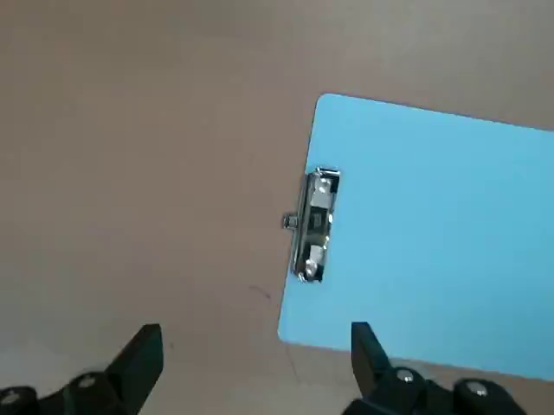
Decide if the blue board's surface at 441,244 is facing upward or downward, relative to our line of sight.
Down.

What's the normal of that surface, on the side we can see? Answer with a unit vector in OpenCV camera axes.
(0.02, 0.14, -0.99)

